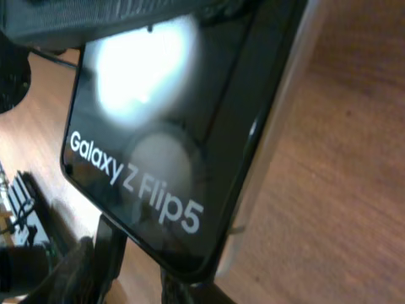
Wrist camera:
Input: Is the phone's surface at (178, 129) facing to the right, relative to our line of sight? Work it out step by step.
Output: Normal (right, down, forward): (-0.51, 0.00, -0.86)
Result: no
